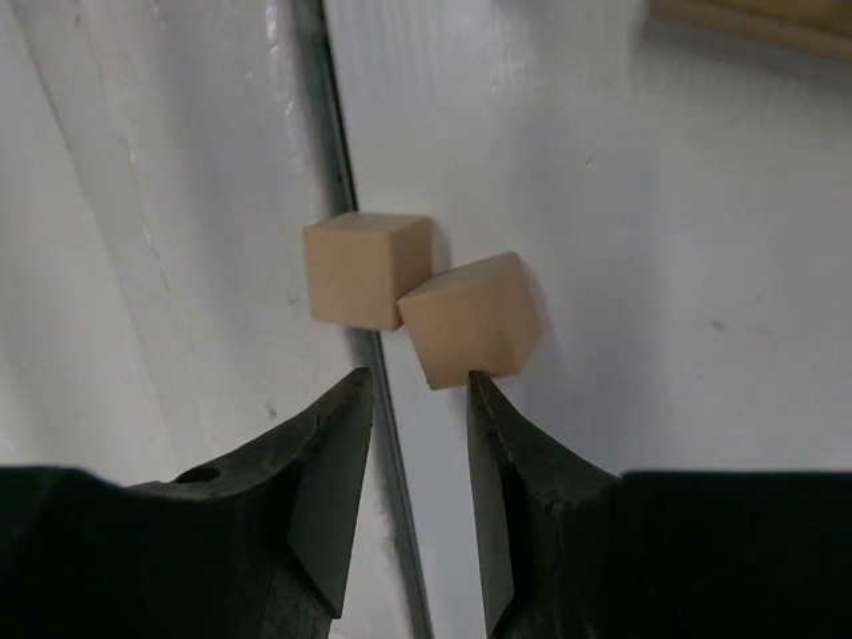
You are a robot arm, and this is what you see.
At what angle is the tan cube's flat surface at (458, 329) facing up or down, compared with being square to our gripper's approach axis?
33 degrees up
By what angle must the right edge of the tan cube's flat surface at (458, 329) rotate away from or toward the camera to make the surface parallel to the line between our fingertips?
Turn it 13 degrees away from the camera
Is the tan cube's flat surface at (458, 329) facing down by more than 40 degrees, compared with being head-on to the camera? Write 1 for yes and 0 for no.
0
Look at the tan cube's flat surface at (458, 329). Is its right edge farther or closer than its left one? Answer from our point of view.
Closer
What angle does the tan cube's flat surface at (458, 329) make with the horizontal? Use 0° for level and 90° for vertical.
8 degrees
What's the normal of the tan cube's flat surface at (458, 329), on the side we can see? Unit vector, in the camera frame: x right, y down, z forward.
(-0.25, 0.29, -0.92)
